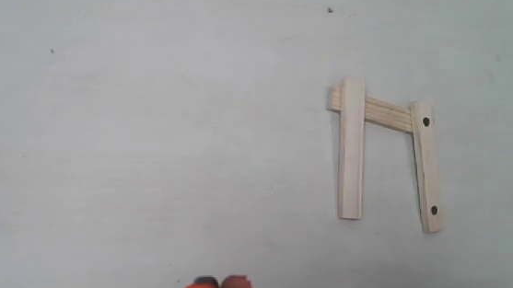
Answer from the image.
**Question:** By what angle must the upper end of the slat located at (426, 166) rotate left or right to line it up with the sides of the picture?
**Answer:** Turn it 5 deg right.

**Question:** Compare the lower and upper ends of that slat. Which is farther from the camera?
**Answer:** Upper.

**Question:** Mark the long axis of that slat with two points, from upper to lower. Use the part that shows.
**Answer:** (420, 100) and (432, 232)

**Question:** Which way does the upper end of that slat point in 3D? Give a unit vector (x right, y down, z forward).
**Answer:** (-0.04, -0.97, 0.25)

